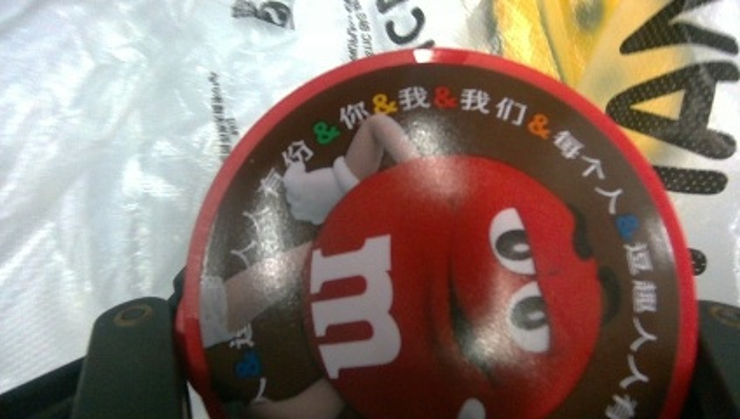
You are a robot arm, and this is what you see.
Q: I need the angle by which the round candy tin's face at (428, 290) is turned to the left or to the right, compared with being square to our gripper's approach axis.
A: 4 degrees left
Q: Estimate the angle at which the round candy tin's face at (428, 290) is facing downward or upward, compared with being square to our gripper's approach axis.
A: 24 degrees up
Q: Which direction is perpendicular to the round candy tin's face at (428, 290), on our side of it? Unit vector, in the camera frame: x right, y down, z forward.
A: (-0.06, -0.11, -0.99)
